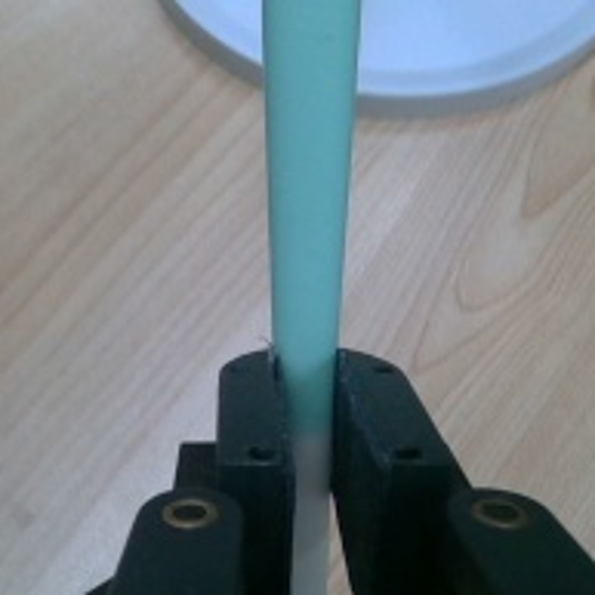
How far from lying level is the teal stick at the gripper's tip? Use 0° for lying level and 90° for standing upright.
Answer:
56 degrees
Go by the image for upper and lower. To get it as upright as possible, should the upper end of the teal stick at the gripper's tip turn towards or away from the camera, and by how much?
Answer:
turn it 34 degrees towards the camera
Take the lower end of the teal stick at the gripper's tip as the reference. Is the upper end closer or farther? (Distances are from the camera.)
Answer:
closer
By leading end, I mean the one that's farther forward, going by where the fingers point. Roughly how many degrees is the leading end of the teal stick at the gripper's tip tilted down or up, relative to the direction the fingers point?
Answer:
69 degrees down
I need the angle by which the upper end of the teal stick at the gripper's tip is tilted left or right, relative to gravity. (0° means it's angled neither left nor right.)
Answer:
7 degrees left
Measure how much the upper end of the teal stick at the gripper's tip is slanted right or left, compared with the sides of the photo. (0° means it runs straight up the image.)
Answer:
2 degrees right
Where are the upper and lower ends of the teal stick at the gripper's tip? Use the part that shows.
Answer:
(318, 0) and (303, 436)
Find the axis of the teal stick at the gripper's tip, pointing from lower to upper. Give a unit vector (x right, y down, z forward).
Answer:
x=0.01, y=-0.84, z=-0.54
